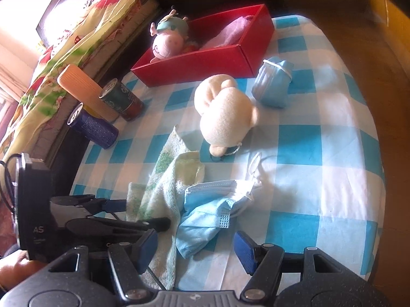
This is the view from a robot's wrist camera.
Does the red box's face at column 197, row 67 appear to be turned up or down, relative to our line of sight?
down
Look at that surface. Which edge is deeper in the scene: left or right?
the left edge
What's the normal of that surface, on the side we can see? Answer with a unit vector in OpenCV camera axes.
(-0.39, 0.87, -0.30)
